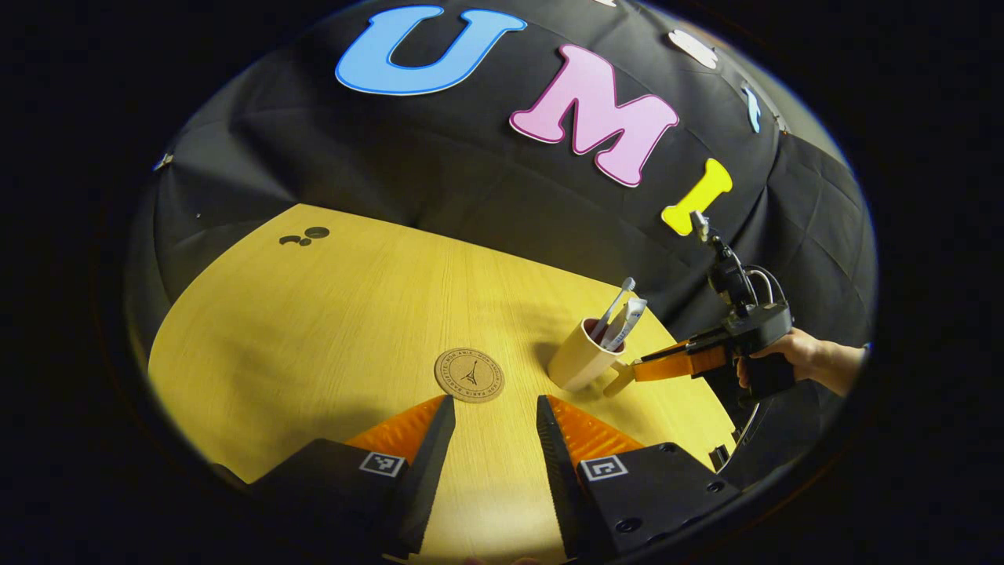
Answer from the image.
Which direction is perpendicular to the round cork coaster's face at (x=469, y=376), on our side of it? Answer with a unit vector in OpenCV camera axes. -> (0.38, -0.78, -0.50)
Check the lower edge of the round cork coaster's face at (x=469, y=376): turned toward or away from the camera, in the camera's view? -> Toward the camera
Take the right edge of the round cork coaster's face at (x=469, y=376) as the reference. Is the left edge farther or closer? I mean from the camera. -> Closer
